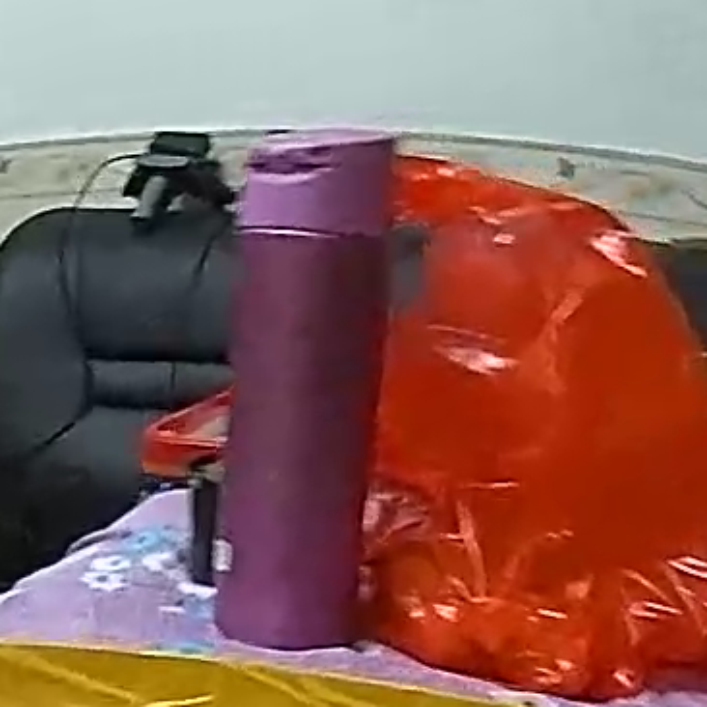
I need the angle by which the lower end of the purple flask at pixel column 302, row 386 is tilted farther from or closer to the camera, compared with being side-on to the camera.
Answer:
Farther from the camera by 5°
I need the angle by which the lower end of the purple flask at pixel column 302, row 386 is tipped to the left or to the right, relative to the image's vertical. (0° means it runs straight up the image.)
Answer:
To the left by 5°
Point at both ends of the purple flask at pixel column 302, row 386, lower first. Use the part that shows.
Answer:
column 278, row 648 and column 324, row 127
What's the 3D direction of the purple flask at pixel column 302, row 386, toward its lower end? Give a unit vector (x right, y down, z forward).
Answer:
(-0.10, 0.99, 0.05)
